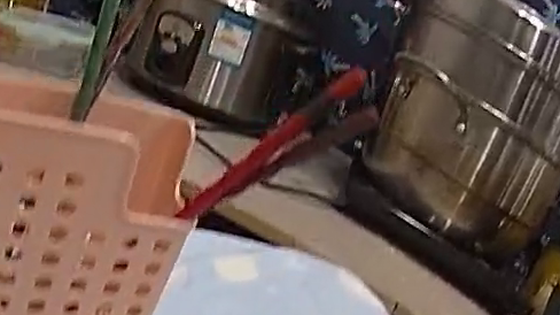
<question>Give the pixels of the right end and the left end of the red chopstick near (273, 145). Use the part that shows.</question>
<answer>(364, 69) and (181, 223)</answer>
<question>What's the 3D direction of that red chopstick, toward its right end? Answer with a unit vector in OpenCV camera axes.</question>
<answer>x=0.76, y=-0.65, z=-0.05</answer>
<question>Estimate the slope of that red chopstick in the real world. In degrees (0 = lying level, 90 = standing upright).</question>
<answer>64°</answer>
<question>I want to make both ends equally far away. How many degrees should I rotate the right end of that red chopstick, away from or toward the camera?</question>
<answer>Turn it away from the camera by 3°</answer>
